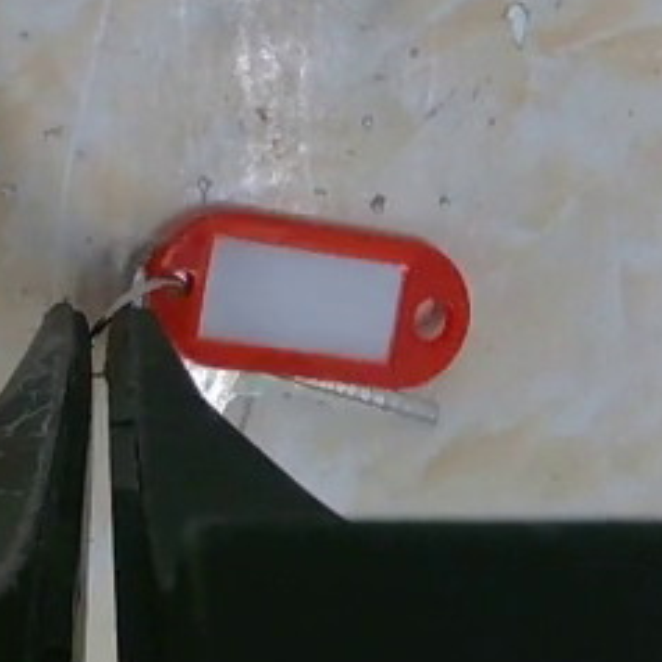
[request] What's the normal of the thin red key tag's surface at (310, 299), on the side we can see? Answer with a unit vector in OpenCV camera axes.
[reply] (0.33, 0.42, -0.85)
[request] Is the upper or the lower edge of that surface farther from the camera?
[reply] Lower
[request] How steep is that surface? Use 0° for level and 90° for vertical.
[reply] 1 deg
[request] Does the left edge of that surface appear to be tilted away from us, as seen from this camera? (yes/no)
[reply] No
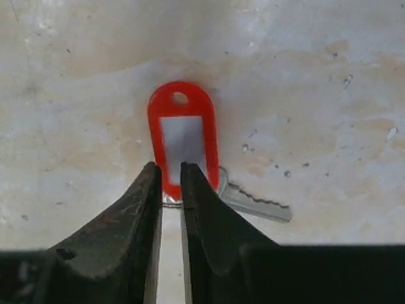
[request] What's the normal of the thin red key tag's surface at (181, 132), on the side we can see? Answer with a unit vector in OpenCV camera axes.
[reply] (0.04, 0.61, -0.79)
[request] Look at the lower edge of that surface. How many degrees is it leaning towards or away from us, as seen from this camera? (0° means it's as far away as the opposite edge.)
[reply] 35 deg away
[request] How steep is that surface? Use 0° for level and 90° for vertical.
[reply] 2 deg
